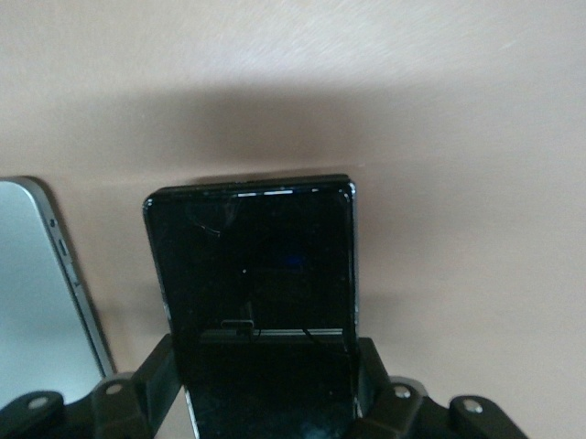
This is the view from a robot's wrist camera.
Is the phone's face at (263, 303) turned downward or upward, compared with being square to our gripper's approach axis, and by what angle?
Down by 11°.

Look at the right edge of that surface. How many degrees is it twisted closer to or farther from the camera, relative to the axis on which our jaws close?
Closer by 3°.

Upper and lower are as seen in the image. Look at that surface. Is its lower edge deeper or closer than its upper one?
Deeper.

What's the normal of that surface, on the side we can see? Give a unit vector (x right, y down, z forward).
[-0.05, 0.30, -0.95]

